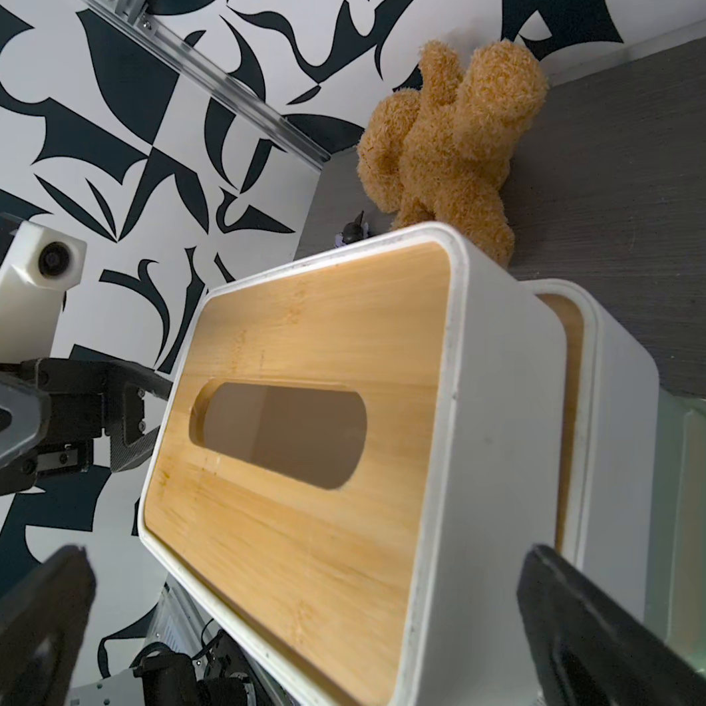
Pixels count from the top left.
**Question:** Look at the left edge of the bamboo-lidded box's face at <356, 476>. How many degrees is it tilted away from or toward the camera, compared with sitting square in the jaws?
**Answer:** 49° away

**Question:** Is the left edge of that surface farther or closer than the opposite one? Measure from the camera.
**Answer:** Farther

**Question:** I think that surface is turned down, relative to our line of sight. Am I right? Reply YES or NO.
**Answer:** NO

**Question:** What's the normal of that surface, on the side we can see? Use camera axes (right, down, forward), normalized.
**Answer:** [-0.70, -0.29, -0.65]

